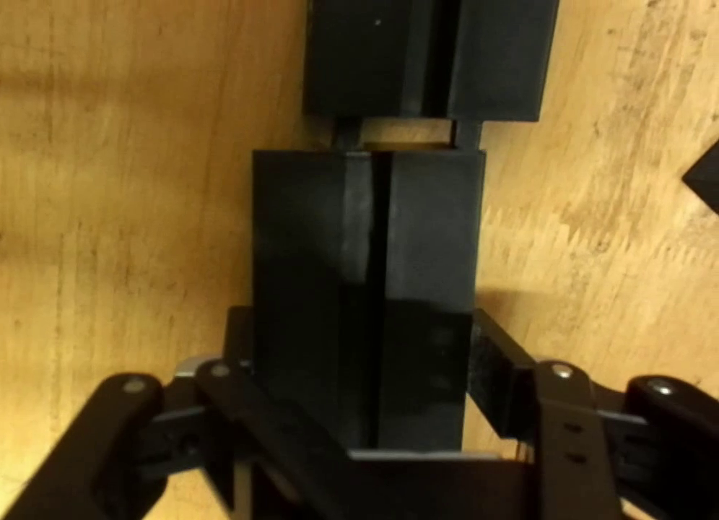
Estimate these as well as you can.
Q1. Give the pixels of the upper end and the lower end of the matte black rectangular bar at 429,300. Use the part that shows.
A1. 438,149 and 421,454

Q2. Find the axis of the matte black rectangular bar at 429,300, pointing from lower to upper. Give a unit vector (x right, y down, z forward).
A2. [0.02, -0.98, -0.21]

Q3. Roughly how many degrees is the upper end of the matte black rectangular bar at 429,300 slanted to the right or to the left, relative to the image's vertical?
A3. To the right by 3 degrees.

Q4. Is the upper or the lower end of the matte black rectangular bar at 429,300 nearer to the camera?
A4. The upper end.

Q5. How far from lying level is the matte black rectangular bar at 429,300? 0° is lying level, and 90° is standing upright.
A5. 3 degrees.

